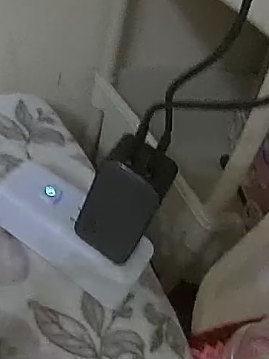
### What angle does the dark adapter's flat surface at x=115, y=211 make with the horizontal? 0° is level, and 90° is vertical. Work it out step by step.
Normal (right, down, forward): (-0.34, 0.50, -0.80)
Up: (0.35, -0.70, -0.62)
Result: 89 deg.

